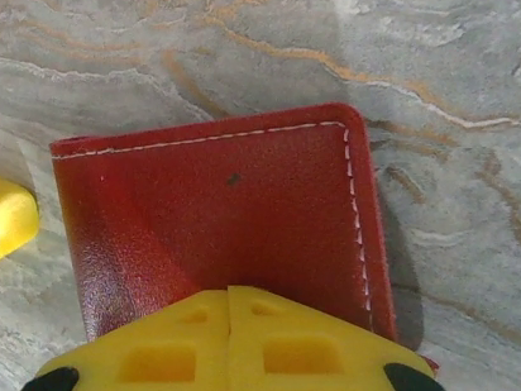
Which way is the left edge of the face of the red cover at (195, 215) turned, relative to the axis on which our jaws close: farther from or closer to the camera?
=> Farther from the camera
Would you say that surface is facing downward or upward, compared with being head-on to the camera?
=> Downward
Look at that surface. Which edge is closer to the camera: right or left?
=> The right edge
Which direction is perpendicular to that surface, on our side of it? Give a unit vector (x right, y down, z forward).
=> x=-0.44, y=0.24, z=-0.86
